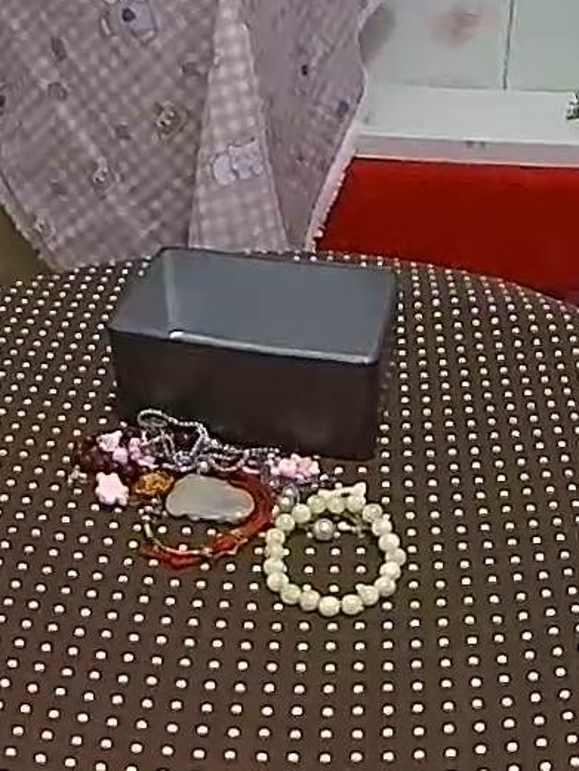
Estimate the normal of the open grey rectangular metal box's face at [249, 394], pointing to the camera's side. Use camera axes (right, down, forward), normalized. (-0.21, 0.59, -0.78)
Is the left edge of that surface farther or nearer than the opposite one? farther
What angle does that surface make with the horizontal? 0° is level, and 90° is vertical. 90°
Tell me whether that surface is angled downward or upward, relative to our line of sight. downward
